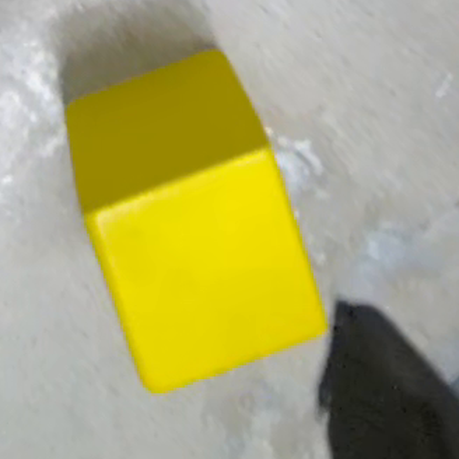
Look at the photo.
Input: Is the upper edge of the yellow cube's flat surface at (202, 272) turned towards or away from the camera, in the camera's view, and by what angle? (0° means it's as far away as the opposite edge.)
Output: towards by 36 deg
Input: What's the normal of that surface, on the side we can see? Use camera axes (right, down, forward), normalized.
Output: (0.22, 0.55, -0.81)
